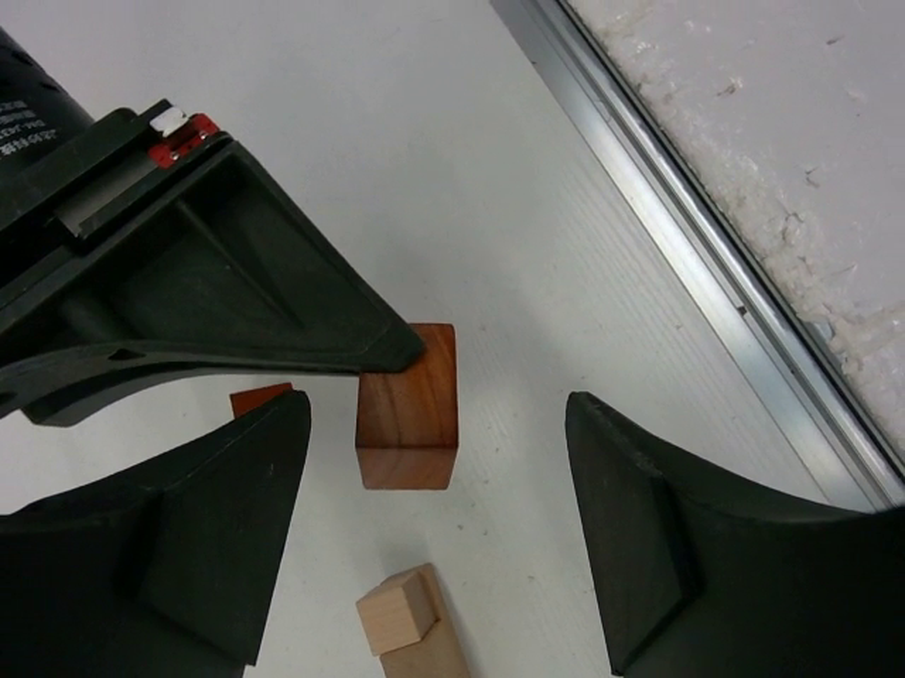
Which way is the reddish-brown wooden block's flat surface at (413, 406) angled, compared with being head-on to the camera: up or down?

up

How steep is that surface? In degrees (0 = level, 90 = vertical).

20°

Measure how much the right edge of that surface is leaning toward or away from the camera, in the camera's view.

toward the camera by 4°

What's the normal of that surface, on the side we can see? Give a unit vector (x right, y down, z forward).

[0.00, -0.38, -0.93]

